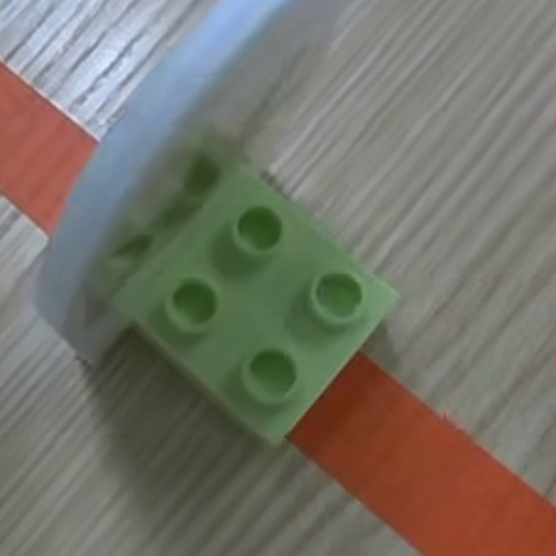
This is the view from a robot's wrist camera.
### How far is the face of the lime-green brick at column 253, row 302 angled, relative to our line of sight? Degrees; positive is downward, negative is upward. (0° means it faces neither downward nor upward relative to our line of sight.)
-5

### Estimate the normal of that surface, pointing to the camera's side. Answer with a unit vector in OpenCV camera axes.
(0.09, -0.11, -0.99)

